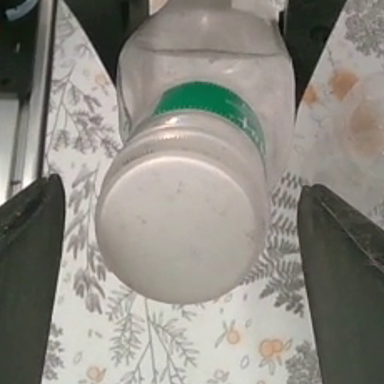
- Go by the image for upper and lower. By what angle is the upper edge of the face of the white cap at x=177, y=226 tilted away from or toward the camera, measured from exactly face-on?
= Toward by 26°.
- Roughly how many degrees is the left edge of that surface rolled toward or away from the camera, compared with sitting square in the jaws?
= Away by 5°.
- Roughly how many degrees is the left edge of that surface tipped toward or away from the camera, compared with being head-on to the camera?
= Away by 7°.
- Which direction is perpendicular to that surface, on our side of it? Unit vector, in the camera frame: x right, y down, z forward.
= (-0.08, 0.39, -0.92)
